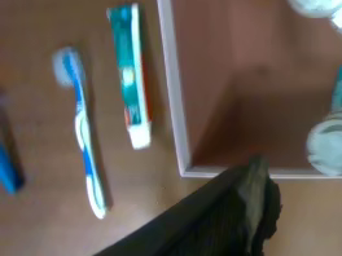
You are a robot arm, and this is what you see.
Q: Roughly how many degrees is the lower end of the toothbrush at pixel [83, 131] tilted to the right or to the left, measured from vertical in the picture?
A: 10 degrees to the right
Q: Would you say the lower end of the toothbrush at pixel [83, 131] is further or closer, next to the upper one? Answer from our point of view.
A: Further
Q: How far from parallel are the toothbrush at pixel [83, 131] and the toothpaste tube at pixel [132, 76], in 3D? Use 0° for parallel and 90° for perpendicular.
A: 7 degrees
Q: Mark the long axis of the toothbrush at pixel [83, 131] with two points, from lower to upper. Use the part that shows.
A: [99, 219] and [68, 47]
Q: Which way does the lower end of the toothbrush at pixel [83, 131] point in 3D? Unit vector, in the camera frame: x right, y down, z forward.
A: [0.19, 0.95, 0.23]
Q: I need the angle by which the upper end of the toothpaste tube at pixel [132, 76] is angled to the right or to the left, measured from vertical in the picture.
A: 7 degrees to the left
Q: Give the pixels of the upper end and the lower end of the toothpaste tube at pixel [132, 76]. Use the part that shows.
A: [123, 4] and [141, 148]
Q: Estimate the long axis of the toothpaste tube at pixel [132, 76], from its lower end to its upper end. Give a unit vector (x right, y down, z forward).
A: [-0.17, -0.98, -0.12]
